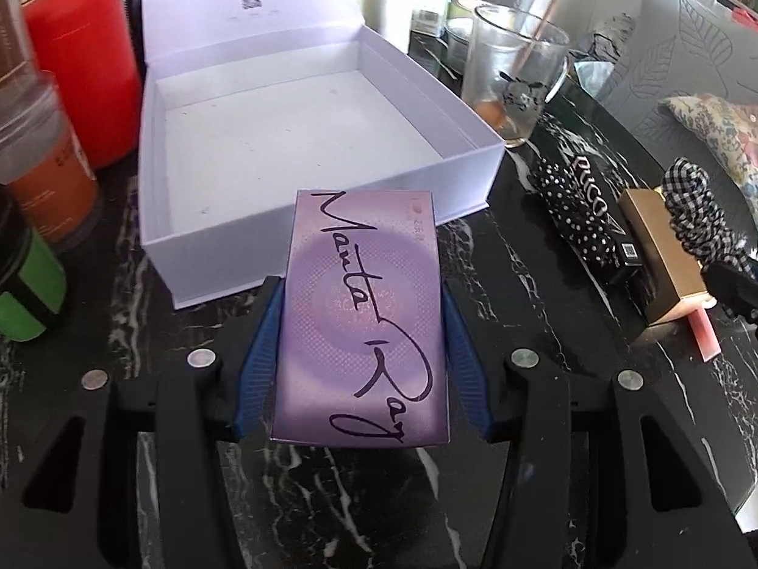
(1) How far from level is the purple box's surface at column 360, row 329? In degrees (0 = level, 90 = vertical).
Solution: 8 degrees
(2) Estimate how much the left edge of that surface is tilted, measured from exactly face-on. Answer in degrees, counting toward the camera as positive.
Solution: 1
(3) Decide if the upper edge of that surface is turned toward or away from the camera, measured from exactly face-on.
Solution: away from the camera
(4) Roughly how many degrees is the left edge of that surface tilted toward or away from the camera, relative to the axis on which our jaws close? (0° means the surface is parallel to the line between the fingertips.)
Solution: 0 degrees
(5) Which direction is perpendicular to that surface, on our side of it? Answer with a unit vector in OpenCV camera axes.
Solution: [0.07, -0.38, -0.92]
